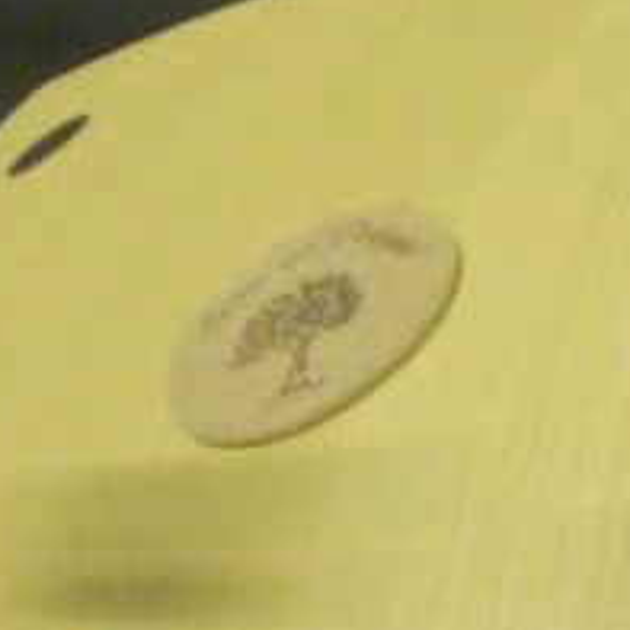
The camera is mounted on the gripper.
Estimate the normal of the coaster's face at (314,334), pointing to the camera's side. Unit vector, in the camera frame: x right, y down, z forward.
[-0.49, -0.66, -0.57]
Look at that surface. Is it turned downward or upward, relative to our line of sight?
Up
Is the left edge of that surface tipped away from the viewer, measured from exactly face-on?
Yes
